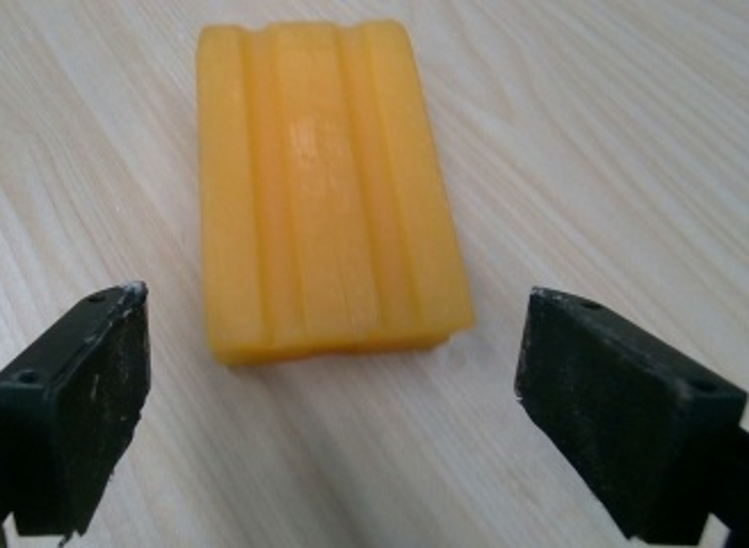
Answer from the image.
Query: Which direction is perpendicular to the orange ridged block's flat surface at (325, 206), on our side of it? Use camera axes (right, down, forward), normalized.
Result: x=0.23, y=-0.31, z=-0.92
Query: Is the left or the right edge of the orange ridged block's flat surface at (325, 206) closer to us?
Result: The left edge.
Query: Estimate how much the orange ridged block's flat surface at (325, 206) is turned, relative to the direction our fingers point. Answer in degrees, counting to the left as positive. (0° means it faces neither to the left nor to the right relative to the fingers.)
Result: -4
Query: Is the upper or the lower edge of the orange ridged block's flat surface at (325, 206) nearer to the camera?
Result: The lower edge.
